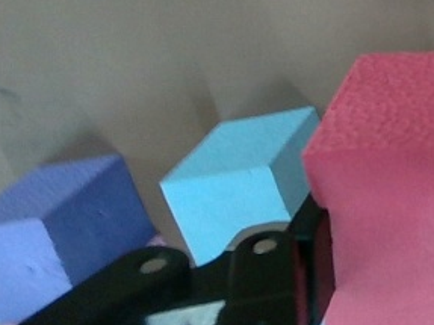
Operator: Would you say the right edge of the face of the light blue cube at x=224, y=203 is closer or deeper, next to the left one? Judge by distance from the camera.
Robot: closer
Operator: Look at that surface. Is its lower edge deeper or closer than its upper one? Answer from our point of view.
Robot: deeper
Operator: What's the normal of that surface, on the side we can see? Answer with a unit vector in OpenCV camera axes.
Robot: x=-0.42, y=0.53, z=-0.74
